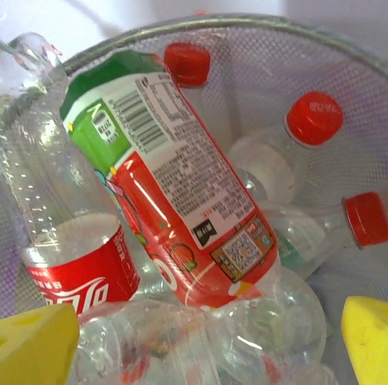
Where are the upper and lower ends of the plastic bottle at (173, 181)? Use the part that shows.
(101, 61) and (241, 294)
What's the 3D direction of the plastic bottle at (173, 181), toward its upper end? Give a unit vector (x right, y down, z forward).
x=-0.52, y=-0.85, z=0.08
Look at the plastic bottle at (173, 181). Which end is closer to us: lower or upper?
Lower
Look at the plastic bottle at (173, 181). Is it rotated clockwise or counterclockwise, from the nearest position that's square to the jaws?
Counterclockwise
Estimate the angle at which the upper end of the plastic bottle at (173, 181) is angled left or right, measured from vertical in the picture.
31° left
